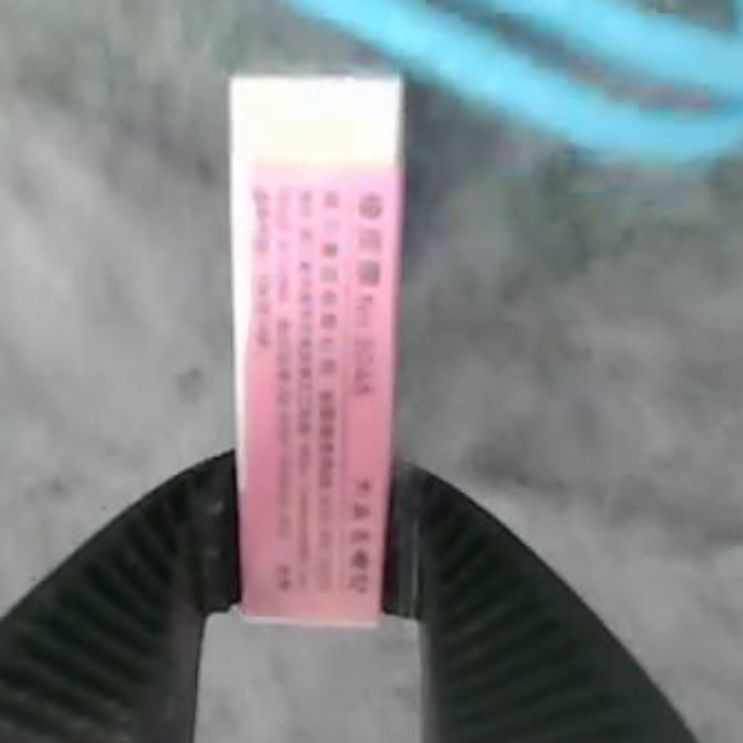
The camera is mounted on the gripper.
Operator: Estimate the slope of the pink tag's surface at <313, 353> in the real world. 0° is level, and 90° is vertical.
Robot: 2 degrees
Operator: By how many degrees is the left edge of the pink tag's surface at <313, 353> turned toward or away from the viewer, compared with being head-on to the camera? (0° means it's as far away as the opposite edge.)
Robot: Away by 4 degrees
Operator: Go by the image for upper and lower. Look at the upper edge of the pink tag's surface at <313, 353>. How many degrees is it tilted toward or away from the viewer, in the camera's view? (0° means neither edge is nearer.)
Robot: Toward by 23 degrees
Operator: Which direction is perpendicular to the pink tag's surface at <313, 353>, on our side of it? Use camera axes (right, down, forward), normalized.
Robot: (-0.02, 0.40, -0.92)
